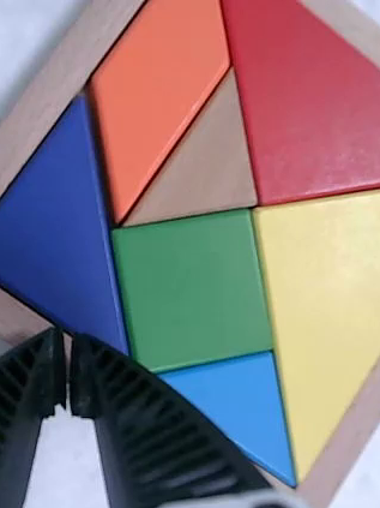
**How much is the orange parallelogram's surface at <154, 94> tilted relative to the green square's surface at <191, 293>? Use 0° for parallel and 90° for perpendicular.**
2 degrees

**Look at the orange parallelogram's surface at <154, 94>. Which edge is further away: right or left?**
Right

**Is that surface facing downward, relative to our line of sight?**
No

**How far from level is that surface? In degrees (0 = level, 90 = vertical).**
1 degree

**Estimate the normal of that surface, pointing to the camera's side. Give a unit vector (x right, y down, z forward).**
(0.25, -0.12, -0.96)

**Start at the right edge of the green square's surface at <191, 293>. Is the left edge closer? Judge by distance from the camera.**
Yes

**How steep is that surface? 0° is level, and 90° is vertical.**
2 degrees

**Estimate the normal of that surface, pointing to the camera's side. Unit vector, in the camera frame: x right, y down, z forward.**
(0.25, -0.09, -0.97)

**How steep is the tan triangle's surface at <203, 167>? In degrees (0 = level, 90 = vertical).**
2 degrees

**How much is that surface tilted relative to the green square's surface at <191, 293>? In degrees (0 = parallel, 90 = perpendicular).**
1 degree

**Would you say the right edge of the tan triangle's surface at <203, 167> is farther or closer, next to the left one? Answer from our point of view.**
Farther

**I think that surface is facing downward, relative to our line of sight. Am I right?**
No

